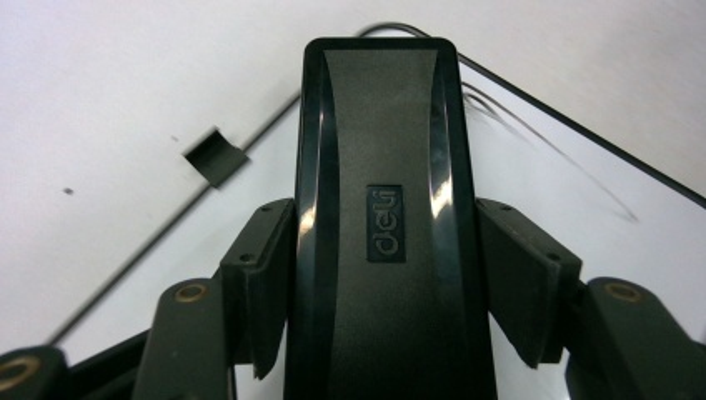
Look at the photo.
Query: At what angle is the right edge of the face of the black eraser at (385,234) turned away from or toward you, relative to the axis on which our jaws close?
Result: 0°
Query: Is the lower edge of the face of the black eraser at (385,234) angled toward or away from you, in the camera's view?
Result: Toward
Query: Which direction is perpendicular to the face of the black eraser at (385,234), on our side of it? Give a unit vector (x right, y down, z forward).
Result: x=0.00, y=-0.38, z=-0.93
